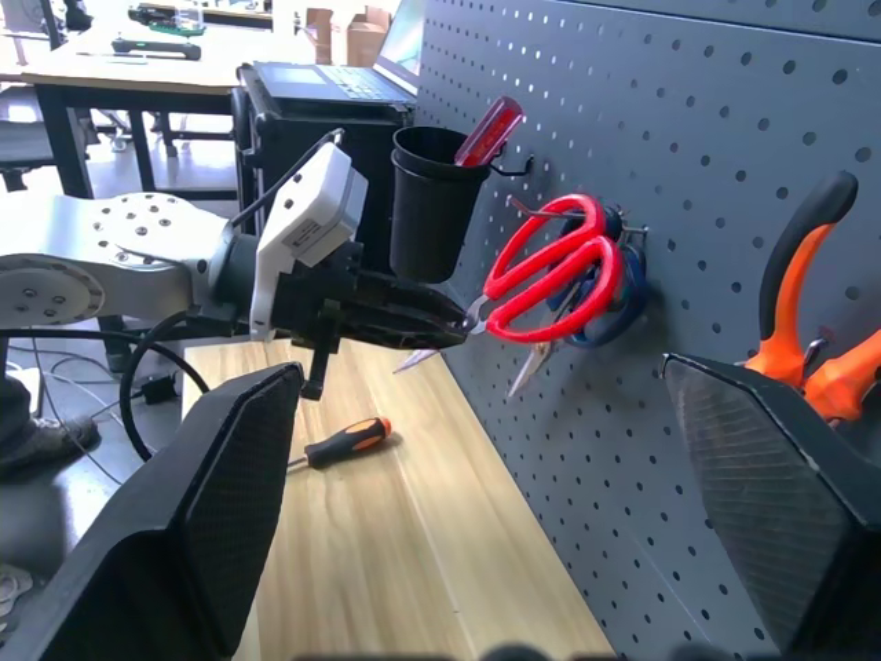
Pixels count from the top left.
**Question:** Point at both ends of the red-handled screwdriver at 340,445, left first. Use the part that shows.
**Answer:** 288,468 and 390,423

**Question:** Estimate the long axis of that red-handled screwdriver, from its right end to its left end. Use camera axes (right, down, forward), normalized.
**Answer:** (-0.86, 0.33, -0.40)

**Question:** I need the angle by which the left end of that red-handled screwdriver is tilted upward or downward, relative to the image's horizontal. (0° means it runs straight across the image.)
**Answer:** 24° down

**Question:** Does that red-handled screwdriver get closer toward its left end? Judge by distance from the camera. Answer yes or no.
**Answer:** Yes

